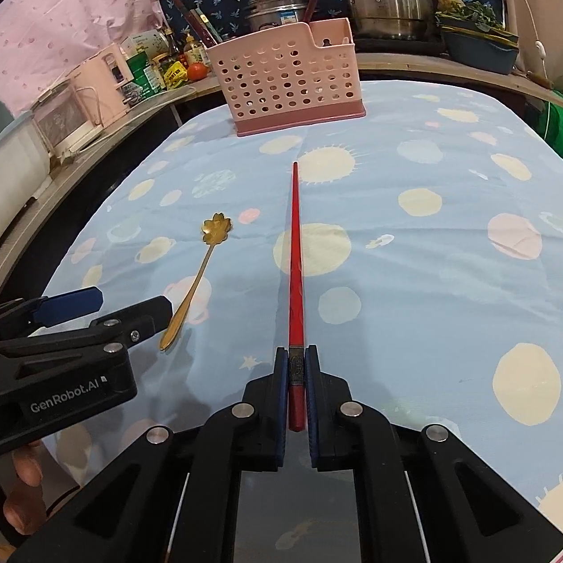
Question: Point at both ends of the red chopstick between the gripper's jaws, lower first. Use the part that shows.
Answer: (297, 431) and (294, 162)

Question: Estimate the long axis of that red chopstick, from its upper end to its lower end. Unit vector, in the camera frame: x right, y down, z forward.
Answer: [-0.03, 0.74, -0.67]

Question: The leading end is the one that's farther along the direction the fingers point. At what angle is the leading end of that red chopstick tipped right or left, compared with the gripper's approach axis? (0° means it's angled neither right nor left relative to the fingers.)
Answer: Left by 1 degree

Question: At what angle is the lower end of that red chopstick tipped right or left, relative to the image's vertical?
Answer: Right by 1 degree

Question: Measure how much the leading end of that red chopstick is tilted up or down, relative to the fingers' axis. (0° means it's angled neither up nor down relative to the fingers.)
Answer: Up by 34 degrees

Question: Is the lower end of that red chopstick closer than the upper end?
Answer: Yes

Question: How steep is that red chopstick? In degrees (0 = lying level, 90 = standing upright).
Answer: 5 degrees

